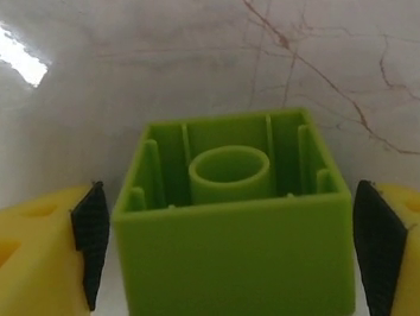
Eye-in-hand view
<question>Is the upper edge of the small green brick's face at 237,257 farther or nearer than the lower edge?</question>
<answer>Nearer</answer>
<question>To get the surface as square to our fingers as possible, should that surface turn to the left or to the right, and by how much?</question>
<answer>Turn it left by 1°</answer>
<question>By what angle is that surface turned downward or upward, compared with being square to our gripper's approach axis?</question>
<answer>Up by 17°</answer>
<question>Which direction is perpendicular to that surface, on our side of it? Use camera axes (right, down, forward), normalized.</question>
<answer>(-0.01, 0.41, -0.91)</answer>
